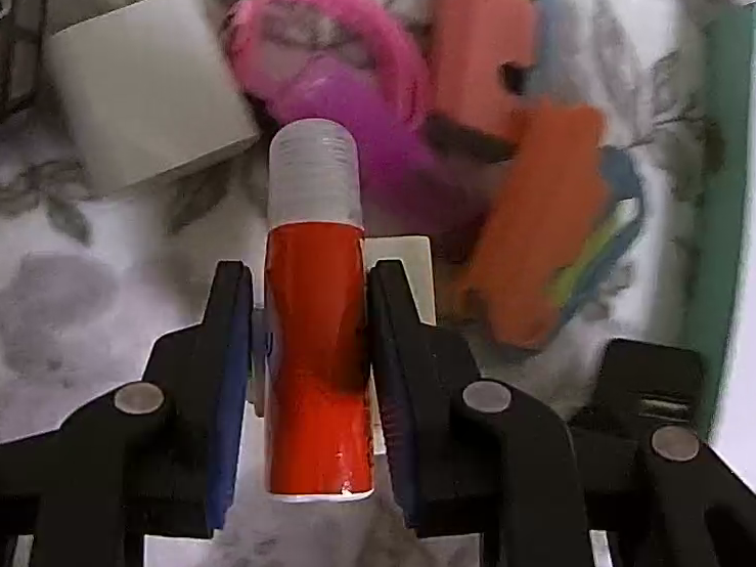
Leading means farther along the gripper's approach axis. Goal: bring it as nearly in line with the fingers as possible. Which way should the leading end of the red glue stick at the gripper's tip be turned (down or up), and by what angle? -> Turn it 47° down.
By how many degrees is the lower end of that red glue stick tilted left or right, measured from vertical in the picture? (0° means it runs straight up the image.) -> 1° right.
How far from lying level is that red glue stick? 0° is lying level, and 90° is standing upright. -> 13°.
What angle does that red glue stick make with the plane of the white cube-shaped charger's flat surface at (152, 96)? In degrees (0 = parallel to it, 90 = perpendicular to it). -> 13°.
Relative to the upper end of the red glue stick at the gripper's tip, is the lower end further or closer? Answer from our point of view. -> Closer.
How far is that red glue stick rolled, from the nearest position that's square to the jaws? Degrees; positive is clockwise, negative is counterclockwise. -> -1
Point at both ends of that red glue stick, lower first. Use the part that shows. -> (319, 501) and (311, 119)
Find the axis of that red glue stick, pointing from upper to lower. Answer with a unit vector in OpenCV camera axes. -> [0.06, 0.98, -0.21]
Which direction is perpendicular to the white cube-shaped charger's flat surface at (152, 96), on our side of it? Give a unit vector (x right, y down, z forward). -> [0.37, 0.01, -0.93]
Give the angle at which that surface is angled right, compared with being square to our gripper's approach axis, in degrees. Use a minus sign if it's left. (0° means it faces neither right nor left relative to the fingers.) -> 16
